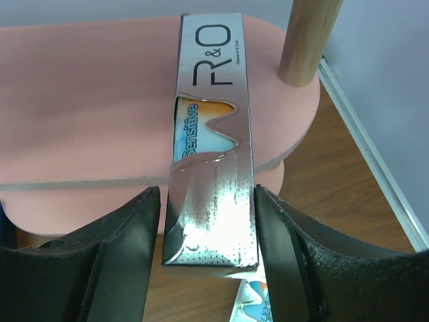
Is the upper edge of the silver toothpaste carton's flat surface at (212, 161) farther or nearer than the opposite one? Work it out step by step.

Normal (right, down, forward): [-0.02, -0.47, -0.88]
Result: Farther.

